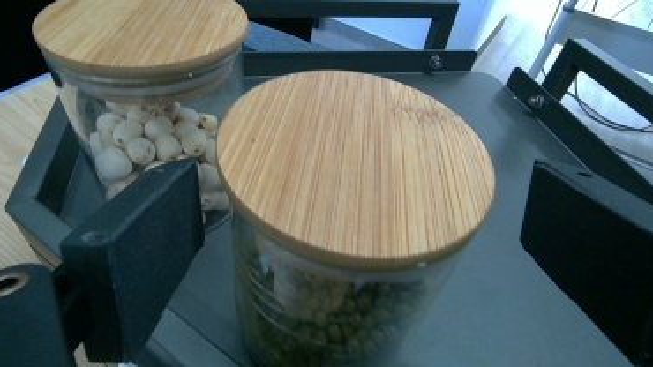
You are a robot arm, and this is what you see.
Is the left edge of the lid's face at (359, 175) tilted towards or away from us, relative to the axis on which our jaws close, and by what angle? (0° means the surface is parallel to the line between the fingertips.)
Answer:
6° towards us
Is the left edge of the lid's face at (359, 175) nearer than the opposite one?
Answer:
Yes
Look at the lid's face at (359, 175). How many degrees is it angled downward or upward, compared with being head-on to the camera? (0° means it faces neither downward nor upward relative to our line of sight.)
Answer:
45° upward
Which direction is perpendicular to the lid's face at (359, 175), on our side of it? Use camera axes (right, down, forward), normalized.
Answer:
x=0.12, y=-0.68, z=-0.72
